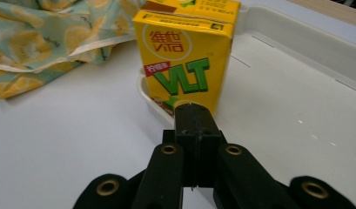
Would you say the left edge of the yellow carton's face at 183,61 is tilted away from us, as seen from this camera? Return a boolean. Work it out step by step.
Normal (right, down, forward): [-0.29, 0.79, -0.54]
Result: True
